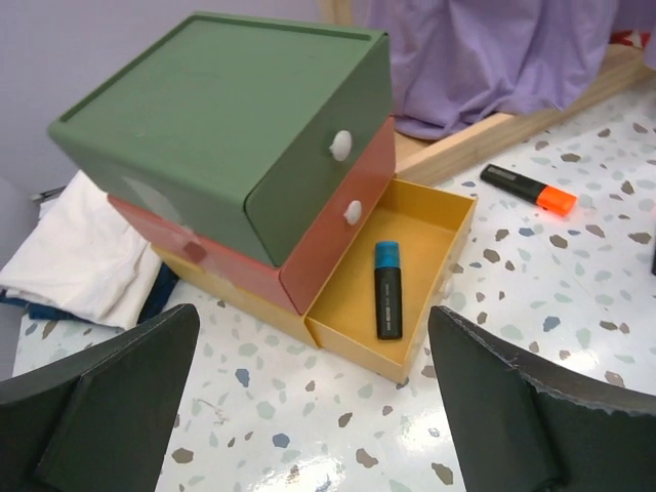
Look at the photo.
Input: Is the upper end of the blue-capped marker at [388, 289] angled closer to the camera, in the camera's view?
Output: No.
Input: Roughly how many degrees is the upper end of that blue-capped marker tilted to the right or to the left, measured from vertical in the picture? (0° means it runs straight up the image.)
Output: Left by 2°.
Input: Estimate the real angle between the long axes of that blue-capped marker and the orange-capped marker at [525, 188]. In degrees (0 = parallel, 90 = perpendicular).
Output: 50°.
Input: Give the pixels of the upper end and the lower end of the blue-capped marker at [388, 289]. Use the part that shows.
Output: [386, 241] and [390, 339]
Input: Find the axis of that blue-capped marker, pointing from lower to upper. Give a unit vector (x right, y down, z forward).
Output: (0.04, -0.86, 0.52)
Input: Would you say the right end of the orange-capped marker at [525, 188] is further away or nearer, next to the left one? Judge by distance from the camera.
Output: Nearer.
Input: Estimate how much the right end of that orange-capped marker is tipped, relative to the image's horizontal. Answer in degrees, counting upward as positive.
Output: -22
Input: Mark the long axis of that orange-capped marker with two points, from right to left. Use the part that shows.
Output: [572, 207] and [482, 170]
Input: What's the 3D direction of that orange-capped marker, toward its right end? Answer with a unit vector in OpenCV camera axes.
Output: (0.70, 0.46, -0.55)
